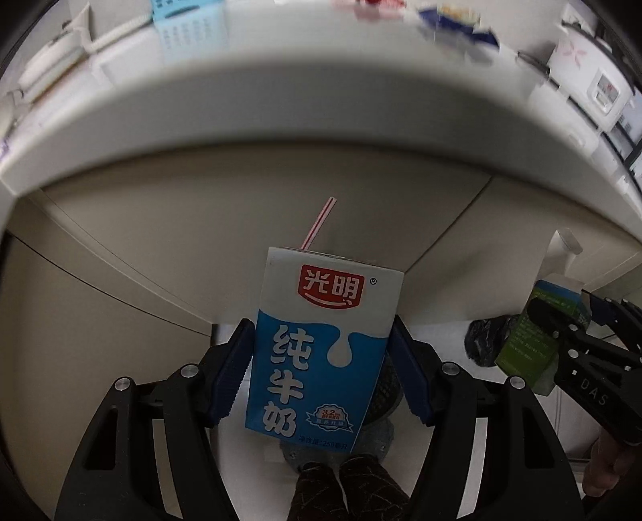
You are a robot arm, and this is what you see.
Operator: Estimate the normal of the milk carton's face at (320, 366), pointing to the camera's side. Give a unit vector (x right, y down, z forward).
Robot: [-0.06, -0.17, -0.98]
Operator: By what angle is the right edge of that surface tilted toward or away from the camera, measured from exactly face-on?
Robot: Toward by 3 degrees
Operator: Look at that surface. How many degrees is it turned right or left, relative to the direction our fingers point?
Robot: Left by 5 degrees
